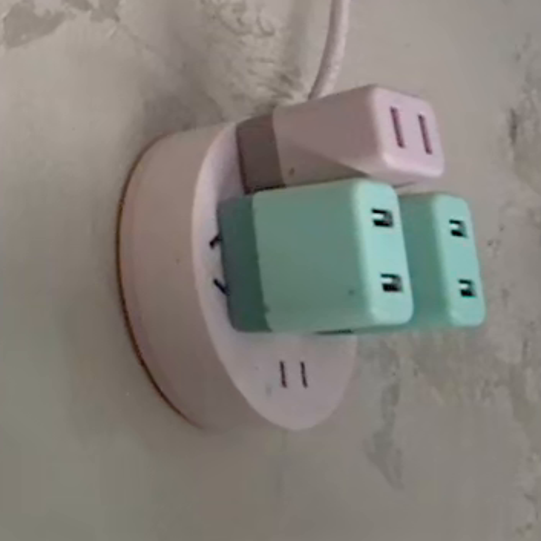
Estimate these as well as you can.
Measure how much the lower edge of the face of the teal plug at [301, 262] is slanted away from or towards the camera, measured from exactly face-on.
1° towards the camera

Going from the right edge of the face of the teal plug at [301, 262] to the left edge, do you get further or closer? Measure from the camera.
further

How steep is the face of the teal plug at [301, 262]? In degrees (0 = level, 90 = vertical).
89°

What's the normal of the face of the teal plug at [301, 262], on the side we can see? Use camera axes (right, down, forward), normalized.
[-0.47, -0.01, -0.88]

